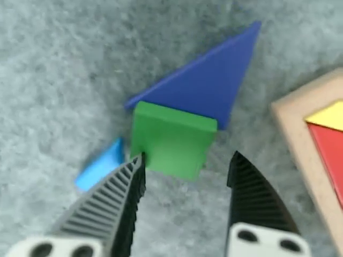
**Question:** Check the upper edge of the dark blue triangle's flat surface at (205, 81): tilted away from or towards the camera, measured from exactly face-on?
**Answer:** towards

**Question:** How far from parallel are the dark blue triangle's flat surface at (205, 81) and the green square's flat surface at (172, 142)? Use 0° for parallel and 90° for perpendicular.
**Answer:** 5 degrees

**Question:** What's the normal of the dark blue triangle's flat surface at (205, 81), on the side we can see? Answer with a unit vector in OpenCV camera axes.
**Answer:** [-0.08, 0.44, -0.89]

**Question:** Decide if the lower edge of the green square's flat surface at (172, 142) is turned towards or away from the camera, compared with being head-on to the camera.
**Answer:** away

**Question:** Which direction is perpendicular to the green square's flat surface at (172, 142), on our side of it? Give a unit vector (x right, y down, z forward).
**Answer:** [-0.13, 0.50, -0.86]

